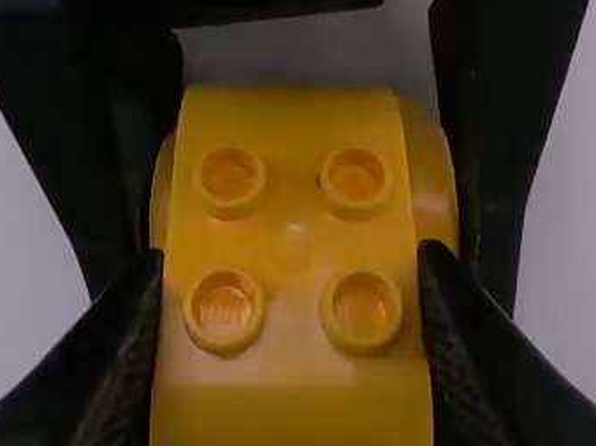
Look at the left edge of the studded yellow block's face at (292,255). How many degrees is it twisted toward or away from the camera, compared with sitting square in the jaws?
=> Toward the camera by 1 deg
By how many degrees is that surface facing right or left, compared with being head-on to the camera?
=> Right by 1 deg
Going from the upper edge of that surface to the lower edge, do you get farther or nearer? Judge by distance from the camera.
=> Nearer
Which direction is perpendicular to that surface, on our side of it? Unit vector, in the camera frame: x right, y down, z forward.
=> [0.02, -0.36, -0.93]
